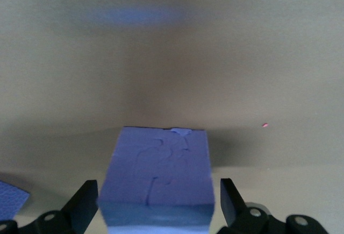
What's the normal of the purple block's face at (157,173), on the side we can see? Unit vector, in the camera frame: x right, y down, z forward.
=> x=0.02, y=-0.80, z=-0.60
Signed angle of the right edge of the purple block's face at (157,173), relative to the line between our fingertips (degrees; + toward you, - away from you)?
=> -2
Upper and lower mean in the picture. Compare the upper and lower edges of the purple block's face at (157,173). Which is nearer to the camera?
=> The lower edge
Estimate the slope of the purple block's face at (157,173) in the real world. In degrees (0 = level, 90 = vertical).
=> 89 degrees
